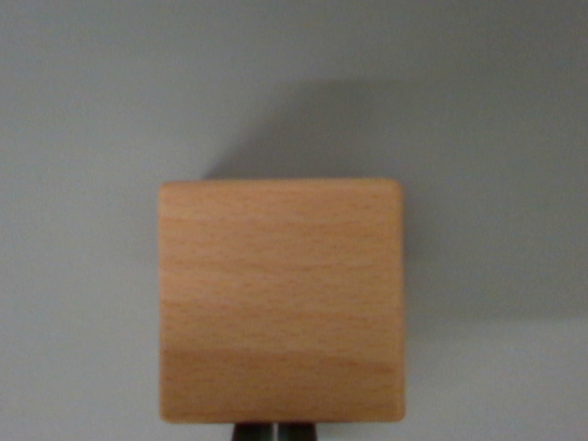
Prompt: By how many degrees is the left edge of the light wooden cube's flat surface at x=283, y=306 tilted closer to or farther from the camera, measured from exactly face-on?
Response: 2 degrees farther

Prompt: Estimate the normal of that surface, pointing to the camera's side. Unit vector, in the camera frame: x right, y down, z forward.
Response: [-0.02, 0.05, -1.00]

